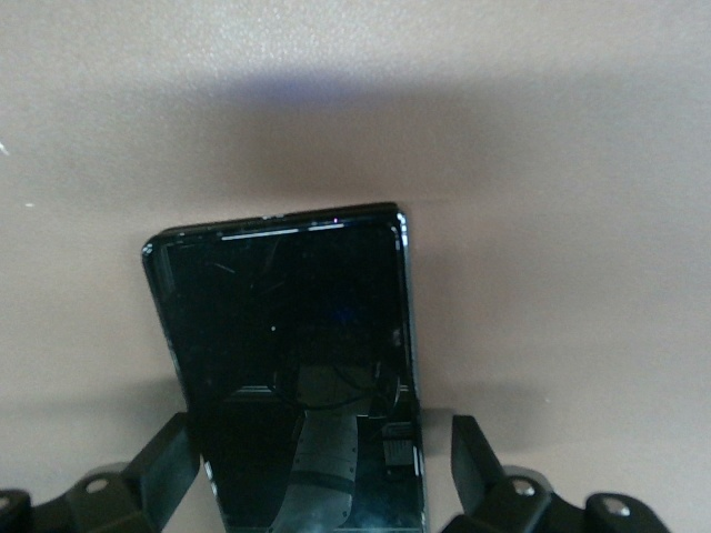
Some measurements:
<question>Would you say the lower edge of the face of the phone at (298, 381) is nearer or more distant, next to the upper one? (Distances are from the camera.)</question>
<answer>more distant</answer>
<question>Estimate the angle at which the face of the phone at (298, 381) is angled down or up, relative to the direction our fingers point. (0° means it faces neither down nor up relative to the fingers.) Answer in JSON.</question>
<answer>{"direction": "down", "degrees": 12}</answer>
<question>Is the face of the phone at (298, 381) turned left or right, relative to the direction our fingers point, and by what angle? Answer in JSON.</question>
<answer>{"direction": "left", "degrees": 1}</answer>
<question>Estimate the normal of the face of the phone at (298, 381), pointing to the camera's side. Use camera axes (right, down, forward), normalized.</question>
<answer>x=-0.01, y=0.32, z=-0.95</answer>
